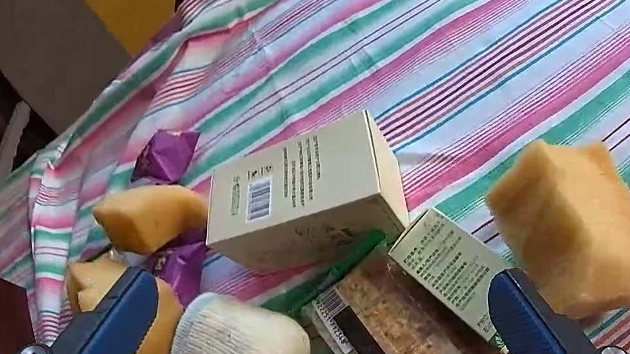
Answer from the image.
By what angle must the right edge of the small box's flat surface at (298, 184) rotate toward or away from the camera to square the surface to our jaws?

turn it 26 degrees away from the camera

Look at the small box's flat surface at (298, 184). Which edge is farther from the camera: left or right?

left

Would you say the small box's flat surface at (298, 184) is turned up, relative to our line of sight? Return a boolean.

true

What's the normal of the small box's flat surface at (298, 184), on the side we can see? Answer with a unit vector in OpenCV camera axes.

(-0.45, -0.51, -0.73)

